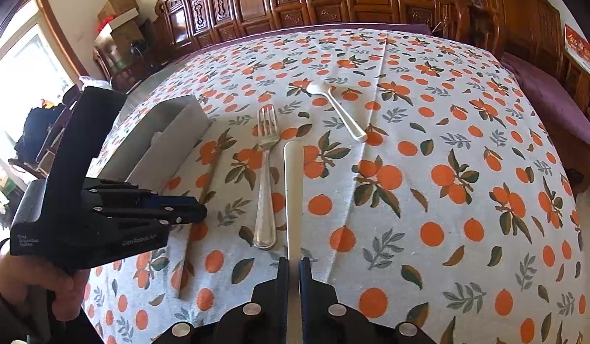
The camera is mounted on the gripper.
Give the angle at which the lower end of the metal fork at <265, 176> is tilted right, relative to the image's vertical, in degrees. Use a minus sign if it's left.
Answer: -2
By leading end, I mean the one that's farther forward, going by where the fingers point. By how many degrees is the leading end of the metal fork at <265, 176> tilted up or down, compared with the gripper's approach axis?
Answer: 43° up
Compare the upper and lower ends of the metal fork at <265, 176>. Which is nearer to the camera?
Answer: Lower
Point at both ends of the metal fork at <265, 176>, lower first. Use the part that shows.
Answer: <264, 249> and <269, 104>
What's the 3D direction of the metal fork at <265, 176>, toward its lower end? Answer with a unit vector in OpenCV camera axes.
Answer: (0.05, 0.74, -0.67)
